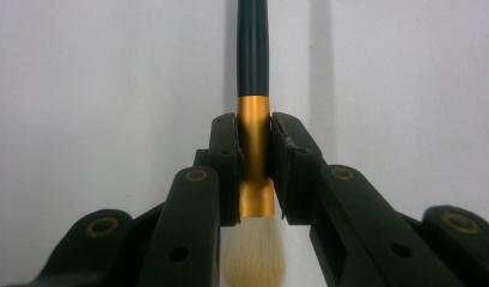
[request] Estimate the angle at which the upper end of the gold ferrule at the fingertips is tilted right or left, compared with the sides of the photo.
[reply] 2° left
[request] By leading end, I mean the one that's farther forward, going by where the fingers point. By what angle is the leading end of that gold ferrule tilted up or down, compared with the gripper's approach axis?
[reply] 70° up
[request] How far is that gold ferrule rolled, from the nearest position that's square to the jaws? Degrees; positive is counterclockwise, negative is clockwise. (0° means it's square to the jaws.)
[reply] 2
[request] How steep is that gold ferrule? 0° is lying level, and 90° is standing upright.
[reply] 1°
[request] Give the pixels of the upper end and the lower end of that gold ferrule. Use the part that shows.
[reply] (x=253, y=96) and (x=257, y=216)
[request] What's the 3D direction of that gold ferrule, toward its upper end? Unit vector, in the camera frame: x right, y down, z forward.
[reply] [-0.03, -1.00, 0.04]
